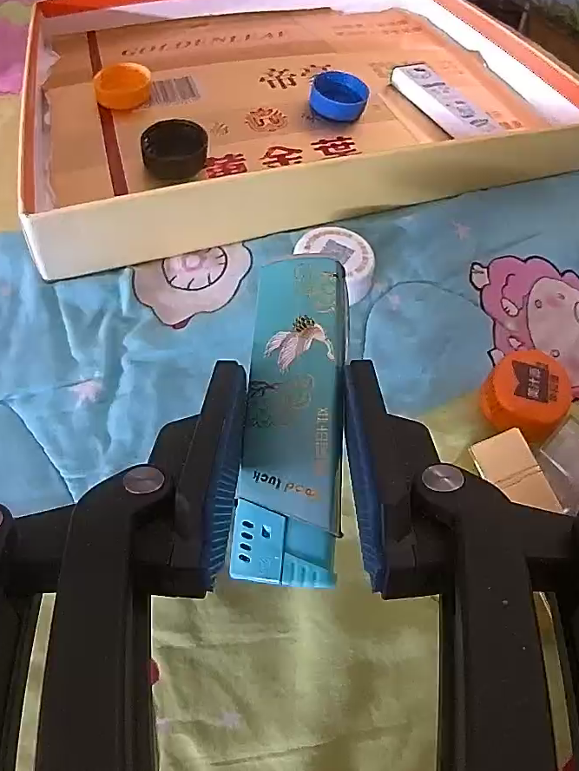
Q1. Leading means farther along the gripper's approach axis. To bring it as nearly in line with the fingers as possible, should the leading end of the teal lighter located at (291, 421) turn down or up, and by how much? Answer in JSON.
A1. {"turn": "down", "degrees": 41}

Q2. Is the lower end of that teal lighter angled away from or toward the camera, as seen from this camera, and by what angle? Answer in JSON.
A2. {"direction": "toward", "degrees": 16}

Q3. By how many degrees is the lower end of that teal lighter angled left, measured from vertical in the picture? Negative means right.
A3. 5

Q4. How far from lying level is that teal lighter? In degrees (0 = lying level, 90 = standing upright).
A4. 12 degrees

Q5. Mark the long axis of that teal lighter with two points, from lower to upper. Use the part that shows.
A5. (278, 585) and (304, 255)

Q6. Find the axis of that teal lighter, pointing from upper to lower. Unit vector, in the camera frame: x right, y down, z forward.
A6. (-0.08, 0.95, -0.31)

